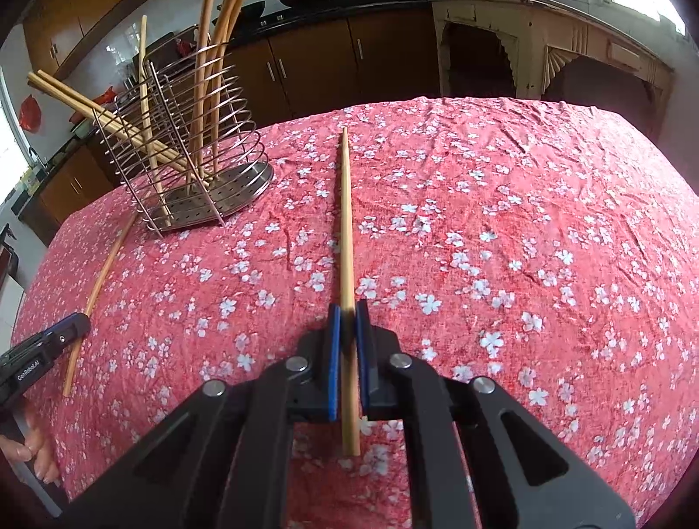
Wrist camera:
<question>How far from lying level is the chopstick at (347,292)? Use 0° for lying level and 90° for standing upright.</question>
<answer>0 degrees</answer>
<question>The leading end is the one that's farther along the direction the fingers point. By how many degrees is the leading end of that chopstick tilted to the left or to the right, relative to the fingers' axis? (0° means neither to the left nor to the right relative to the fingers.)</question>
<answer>left by 1 degree</answer>
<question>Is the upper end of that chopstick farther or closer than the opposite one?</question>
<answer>farther</answer>
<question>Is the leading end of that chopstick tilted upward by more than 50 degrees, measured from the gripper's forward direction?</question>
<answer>no</answer>
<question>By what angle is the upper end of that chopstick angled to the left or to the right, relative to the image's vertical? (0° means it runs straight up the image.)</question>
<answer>left by 1 degree</answer>
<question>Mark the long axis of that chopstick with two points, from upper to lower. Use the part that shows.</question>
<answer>(344,127) and (350,455)</answer>
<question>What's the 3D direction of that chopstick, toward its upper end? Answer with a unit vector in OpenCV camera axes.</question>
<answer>[-0.02, -0.81, 0.59]</answer>
